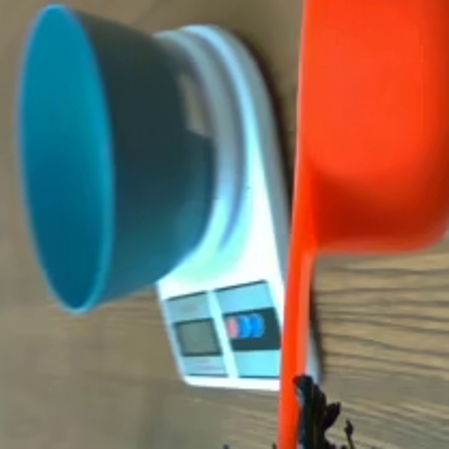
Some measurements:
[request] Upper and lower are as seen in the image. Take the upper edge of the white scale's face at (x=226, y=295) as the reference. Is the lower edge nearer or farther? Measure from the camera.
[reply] Farther.
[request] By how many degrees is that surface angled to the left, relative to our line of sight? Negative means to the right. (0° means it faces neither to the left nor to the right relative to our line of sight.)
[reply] 60
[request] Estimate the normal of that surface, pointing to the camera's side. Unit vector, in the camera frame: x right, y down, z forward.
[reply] (-0.85, 0.19, -0.50)
